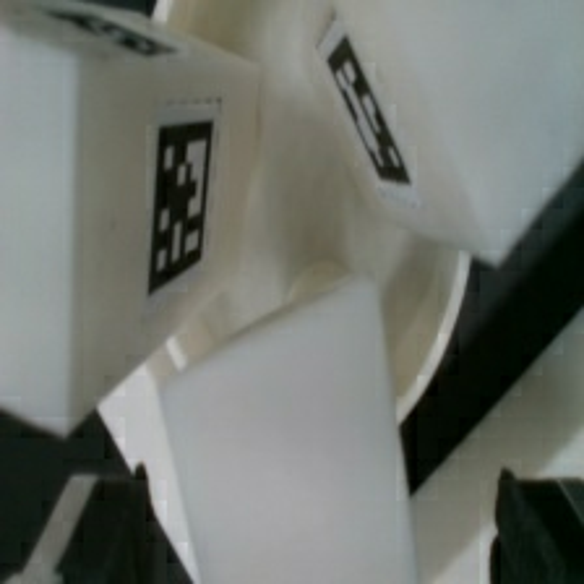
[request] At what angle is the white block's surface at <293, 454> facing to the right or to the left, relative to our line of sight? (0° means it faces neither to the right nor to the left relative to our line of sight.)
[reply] left by 5°
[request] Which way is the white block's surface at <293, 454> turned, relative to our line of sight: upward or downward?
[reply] down
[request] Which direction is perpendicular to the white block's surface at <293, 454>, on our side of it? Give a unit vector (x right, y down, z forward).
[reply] (-0.08, 0.27, -0.96)
